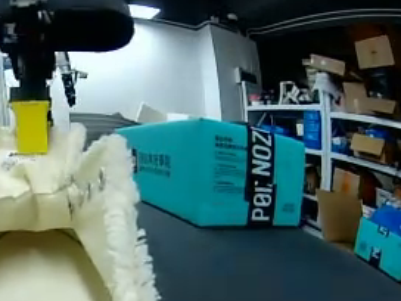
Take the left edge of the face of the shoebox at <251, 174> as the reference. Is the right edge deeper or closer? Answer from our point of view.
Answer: Deeper.
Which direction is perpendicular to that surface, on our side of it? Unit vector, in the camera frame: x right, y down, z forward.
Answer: [0.55, 0.04, -0.83]
